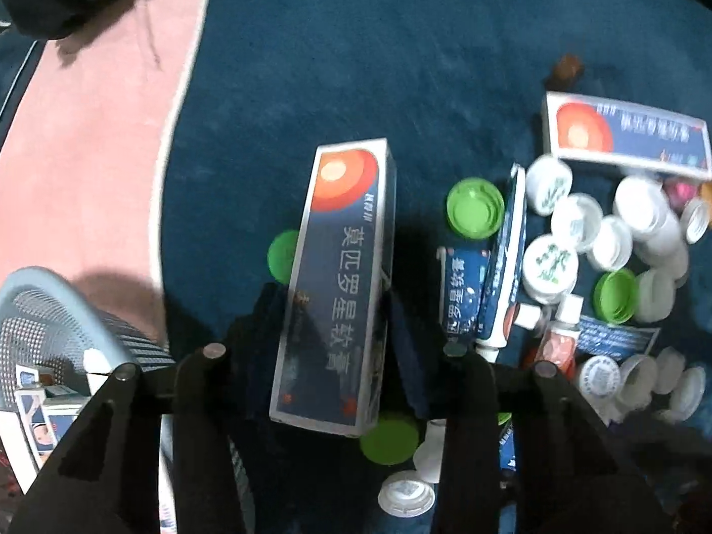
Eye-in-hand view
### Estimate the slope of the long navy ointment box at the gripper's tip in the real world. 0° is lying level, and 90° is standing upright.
12 deg

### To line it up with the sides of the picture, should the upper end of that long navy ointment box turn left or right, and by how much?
Turn it 7 deg left

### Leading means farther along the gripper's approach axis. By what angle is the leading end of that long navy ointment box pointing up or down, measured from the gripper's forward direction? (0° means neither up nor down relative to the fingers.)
50 deg up

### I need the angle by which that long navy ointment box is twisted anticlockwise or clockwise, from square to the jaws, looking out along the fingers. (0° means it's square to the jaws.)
9 deg clockwise

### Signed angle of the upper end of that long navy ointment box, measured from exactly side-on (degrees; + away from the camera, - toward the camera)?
15

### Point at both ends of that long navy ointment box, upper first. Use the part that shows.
x=355, y=134 and x=316, y=433

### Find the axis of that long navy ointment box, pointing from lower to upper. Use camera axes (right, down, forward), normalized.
(0.11, -0.96, 0.26)

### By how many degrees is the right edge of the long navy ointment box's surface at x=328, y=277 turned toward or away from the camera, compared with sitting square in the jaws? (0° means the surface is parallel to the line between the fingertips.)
22 deg toward

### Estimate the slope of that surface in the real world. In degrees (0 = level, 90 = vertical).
18 deg

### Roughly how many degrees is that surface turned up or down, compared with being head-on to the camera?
16 deg up

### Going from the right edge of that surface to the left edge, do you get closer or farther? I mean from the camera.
Farther

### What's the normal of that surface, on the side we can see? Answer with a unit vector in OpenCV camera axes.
(-0.32, -0.29, -0.90)

